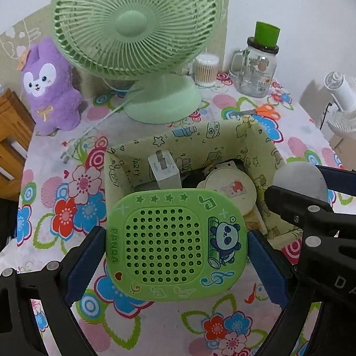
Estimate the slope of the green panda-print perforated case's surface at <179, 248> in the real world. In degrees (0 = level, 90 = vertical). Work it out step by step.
Normal (right, down, forward): x=0.00, y=-0.37, z=-0.93
Up: x=-0.03, y=-0.47, z=-0.88
Result: 7°.
